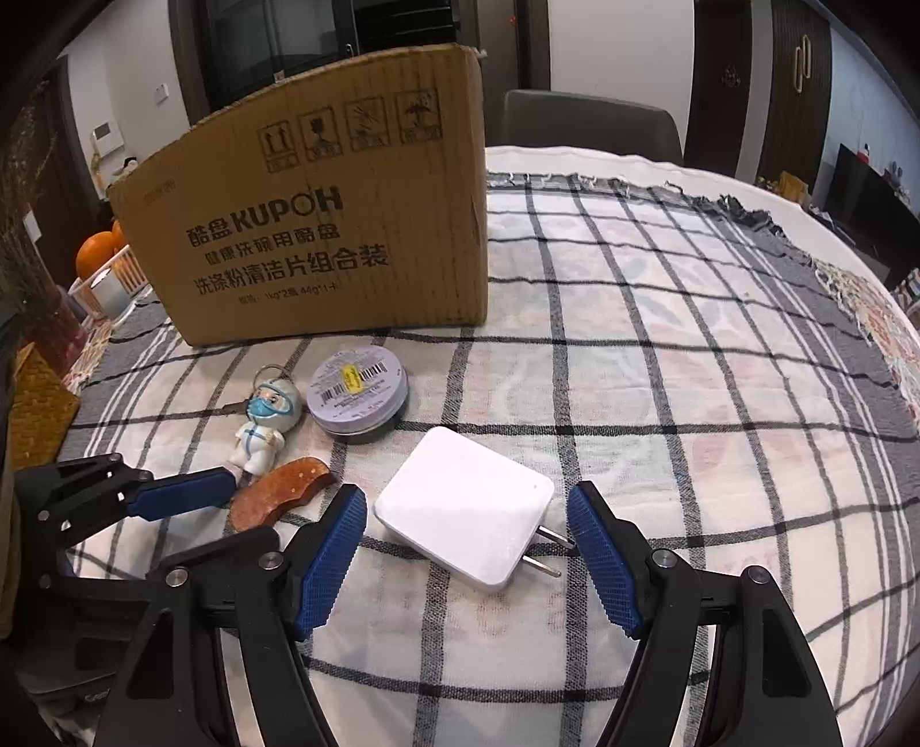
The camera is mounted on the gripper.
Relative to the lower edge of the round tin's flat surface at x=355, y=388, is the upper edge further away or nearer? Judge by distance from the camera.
further away
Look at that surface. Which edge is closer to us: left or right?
the right edge
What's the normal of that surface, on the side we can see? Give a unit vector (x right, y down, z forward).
x=-0.10, y=-0.67, z=-0.74
